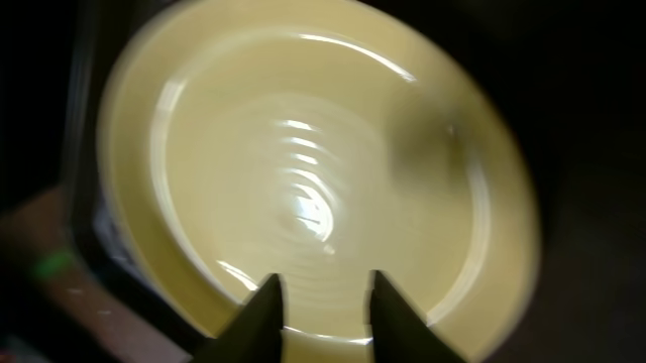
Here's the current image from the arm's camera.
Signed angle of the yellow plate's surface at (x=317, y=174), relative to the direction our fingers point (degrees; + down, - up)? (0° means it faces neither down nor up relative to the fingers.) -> 0
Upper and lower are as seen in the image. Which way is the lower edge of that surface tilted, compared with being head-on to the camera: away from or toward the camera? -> away
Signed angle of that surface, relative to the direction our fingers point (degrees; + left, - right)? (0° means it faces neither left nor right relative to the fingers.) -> 18
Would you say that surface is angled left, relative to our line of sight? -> yep
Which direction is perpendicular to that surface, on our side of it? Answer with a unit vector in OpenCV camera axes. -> [-0.31, 0.40, -0.86]
